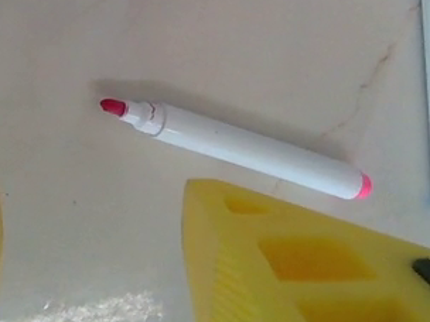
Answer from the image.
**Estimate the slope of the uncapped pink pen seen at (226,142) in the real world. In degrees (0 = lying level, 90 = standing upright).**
2 deg

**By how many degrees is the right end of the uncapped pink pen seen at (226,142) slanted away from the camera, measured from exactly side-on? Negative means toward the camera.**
38

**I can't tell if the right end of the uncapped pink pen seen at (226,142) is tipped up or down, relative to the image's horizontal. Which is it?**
down

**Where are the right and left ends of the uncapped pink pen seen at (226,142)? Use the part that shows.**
(371,190) and (100,100)

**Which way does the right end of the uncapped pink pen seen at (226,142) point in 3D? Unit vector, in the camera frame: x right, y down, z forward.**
[0.78, 0.23, 0.58]

